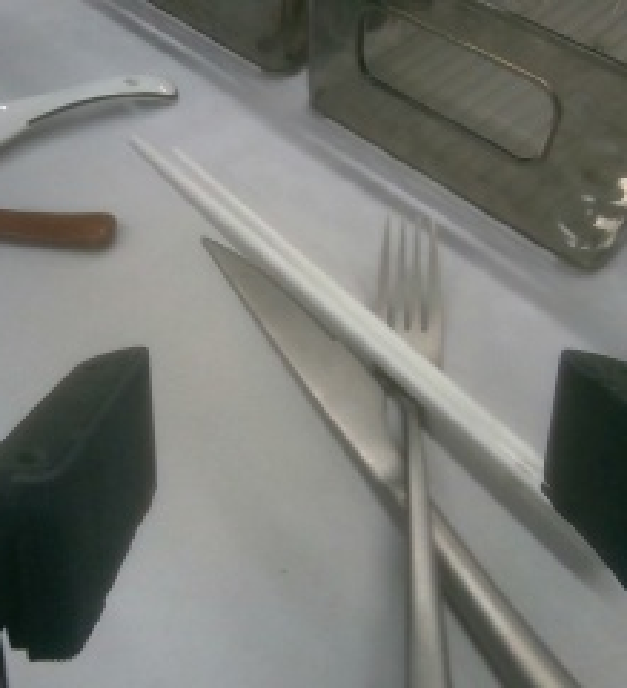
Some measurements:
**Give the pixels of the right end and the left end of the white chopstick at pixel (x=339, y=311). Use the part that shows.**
(x=544, y=492) and (x=137, y=133)

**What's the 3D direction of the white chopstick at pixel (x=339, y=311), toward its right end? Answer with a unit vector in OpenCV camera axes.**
x=0.65, y=0.61, z=-0.46

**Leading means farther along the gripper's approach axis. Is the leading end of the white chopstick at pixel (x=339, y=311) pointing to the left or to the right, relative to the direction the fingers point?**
left

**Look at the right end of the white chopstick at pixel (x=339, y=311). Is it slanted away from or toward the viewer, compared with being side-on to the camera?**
toward

